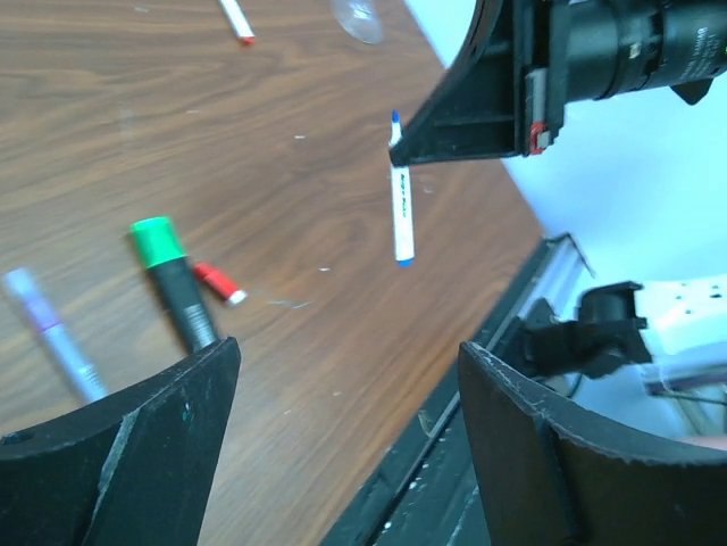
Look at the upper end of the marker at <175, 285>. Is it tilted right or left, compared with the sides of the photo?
left
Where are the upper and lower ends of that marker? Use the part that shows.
<145, 219> and <204, 347>
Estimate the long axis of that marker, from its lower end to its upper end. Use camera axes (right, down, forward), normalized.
[-0.41, -0.91, -0.01]
